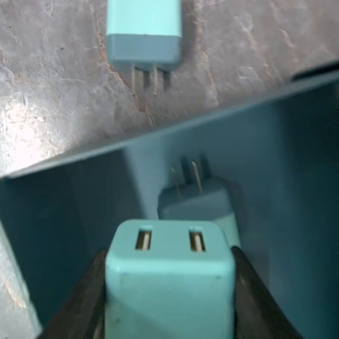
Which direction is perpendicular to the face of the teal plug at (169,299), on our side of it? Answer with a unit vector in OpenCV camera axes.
x=0.01, y=0.29, z=-0.96

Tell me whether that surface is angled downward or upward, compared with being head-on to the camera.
Downward

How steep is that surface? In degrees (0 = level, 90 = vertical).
7°

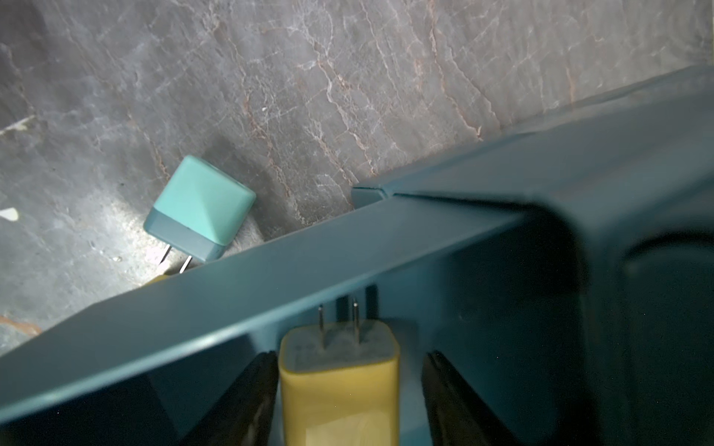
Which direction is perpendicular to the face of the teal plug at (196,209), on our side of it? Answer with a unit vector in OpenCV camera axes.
x=0.27, y=0.11, z=-0.96

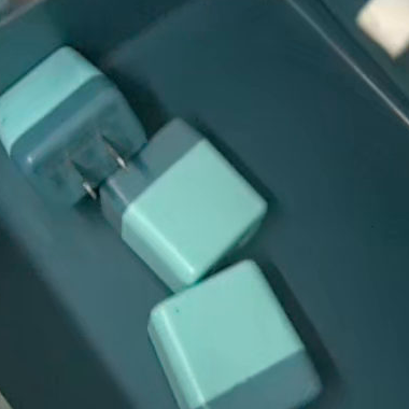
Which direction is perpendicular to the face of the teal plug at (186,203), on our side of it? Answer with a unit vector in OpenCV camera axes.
x=0.12, y=-0.33, z=-0.94

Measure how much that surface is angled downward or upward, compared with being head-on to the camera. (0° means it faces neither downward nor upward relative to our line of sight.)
Upward by 19°

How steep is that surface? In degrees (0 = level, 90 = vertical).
4°

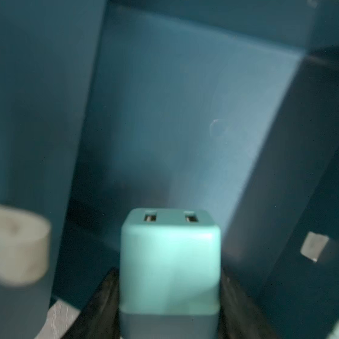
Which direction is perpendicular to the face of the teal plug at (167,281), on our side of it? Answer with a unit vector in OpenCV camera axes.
x=0.05, y=0.04, z=-1.00

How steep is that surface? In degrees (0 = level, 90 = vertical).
22°

